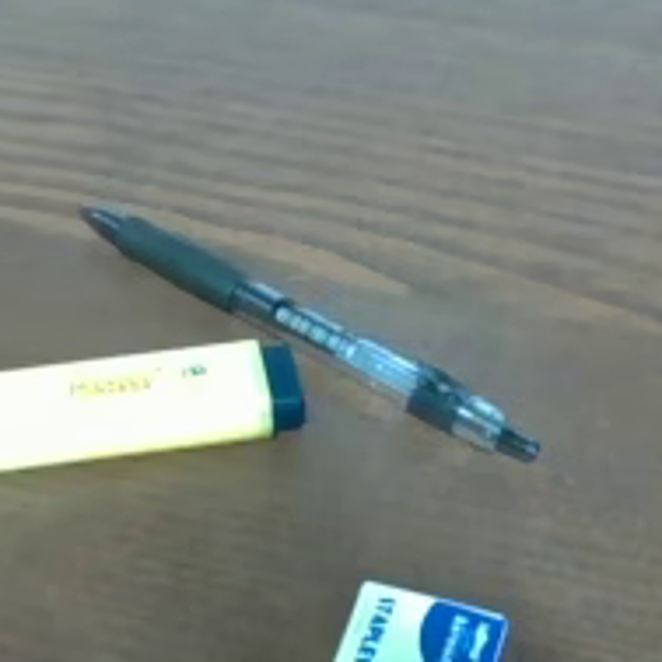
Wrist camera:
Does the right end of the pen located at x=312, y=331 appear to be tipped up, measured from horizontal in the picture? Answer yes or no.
no

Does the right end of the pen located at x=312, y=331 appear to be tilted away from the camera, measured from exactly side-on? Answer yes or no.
no

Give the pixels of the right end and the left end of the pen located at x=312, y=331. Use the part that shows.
x=538, y=452 and x=82, y=208

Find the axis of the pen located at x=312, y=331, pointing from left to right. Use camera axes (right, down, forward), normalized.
(0.81, 0.43, -0.39)

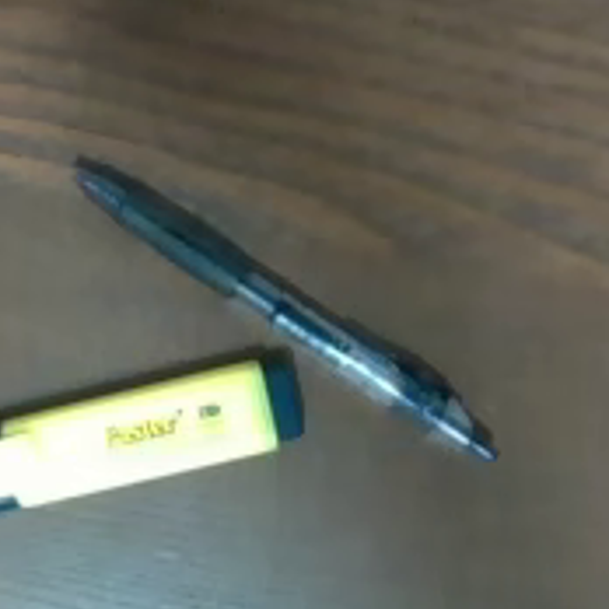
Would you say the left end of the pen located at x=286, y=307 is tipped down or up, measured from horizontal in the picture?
up

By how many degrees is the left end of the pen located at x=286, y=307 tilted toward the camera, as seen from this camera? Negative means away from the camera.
1

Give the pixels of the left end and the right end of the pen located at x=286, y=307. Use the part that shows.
x=74, y=165 and x=499, y=450

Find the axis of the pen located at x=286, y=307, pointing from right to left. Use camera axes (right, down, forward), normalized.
(-0.83, -0.56, -0.03)

